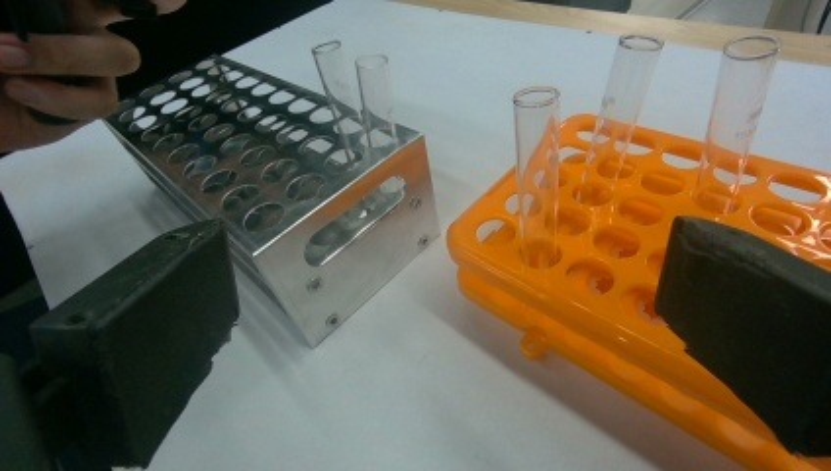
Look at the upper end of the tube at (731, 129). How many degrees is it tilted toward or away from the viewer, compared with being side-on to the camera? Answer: 42 deg toward the viewer
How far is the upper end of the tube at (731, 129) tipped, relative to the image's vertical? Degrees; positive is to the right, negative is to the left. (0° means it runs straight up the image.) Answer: 13
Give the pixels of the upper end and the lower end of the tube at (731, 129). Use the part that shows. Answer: (753, 35) and (712, 212)
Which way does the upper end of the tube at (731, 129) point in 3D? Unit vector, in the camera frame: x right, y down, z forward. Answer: x=-0.36, y=-0.60, z=-0.72
